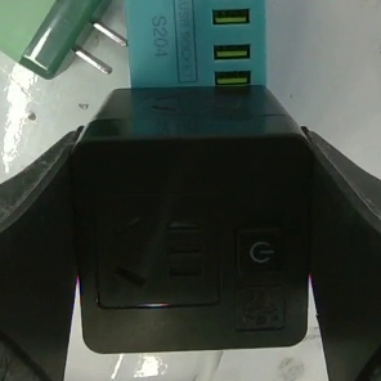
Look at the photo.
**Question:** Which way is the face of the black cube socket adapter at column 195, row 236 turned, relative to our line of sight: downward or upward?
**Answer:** Down

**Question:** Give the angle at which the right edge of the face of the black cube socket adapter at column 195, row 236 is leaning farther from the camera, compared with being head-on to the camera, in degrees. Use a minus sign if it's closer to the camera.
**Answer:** 2

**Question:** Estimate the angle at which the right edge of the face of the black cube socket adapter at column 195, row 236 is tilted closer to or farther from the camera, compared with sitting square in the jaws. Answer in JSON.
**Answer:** {"direction": "farther", "degrees": 2}

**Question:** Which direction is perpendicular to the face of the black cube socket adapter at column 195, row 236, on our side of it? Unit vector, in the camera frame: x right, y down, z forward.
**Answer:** x=0.02, y=0.38, z=-0.92

